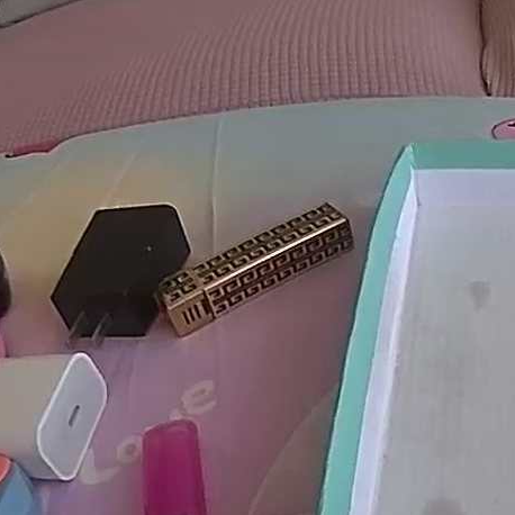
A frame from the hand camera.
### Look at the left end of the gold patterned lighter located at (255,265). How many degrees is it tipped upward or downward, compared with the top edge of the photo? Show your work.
Ends: left (164,314); right (347,220)
Result: downward by 27 degrees

